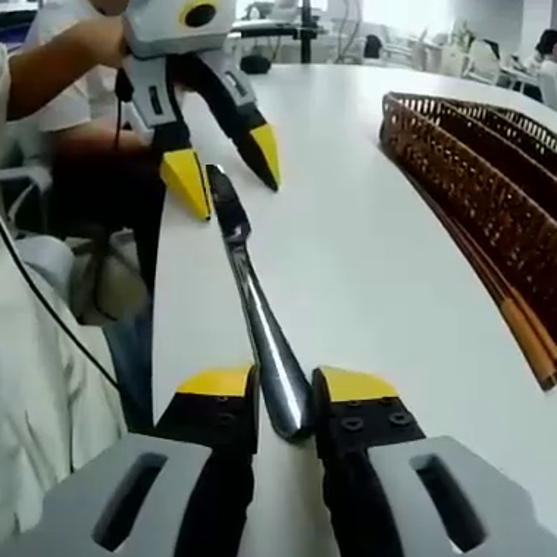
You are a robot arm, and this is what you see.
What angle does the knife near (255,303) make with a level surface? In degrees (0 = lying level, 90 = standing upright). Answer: 2°
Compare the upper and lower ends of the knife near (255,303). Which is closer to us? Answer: the lower end
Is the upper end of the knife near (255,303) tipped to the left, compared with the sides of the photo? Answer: yes
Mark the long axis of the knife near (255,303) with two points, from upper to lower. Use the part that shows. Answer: (214,163) and (302,438)
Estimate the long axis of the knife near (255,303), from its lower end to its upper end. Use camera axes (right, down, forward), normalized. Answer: (-0.29, -0.71, 0.65)
